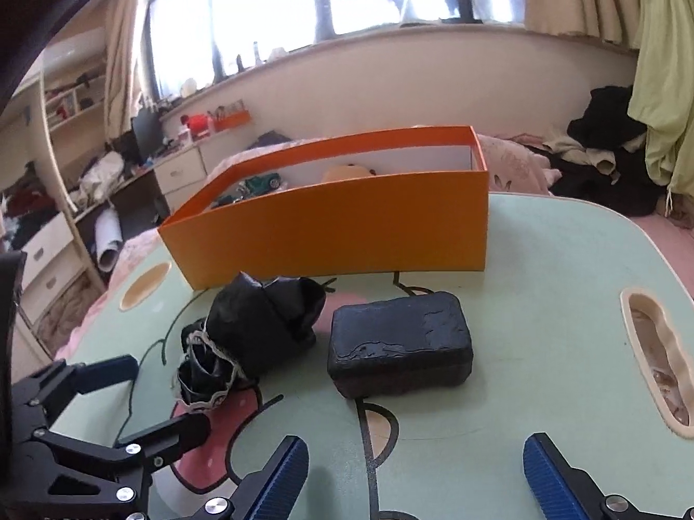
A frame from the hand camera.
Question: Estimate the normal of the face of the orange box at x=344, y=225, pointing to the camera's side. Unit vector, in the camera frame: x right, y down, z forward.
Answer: x=-0.23, y=0.61, z=-0.76

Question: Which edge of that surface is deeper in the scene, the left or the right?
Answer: left

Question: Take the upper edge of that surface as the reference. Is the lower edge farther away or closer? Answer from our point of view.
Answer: farther away

